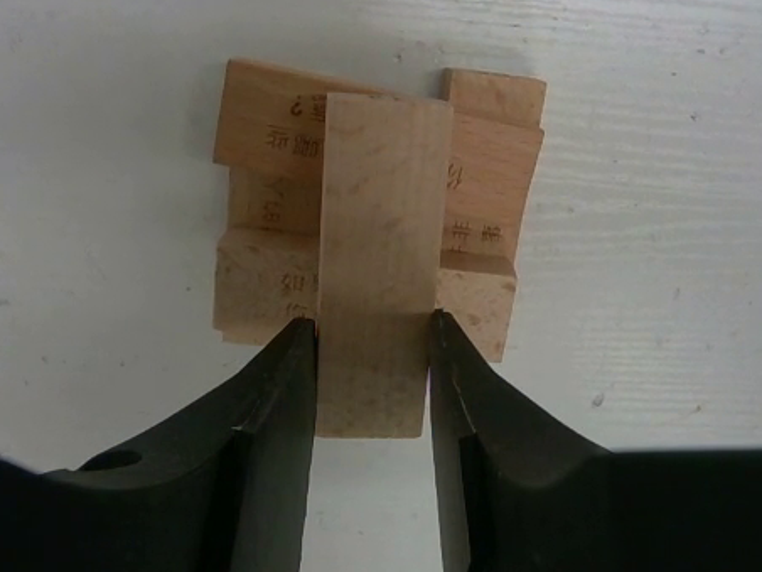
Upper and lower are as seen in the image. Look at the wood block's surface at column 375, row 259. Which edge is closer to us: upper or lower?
upper

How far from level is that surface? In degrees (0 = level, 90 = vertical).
7 degrees

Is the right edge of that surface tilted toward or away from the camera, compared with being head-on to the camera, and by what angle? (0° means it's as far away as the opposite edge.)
away by 6 degrees

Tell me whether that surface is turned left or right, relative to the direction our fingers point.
right

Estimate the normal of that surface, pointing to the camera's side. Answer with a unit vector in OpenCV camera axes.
x=0.10, y=0.31, z=-0.94

